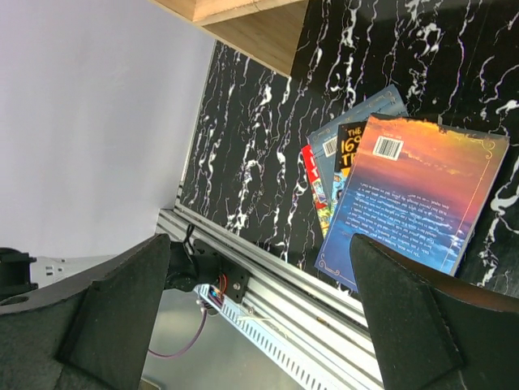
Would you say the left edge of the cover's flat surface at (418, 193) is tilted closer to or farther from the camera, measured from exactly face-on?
Farther.
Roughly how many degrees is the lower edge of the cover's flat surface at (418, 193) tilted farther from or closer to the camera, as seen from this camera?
8 deg closer.
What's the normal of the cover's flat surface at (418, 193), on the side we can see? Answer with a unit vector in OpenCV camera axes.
(-0.66, -0.12, -0.74)
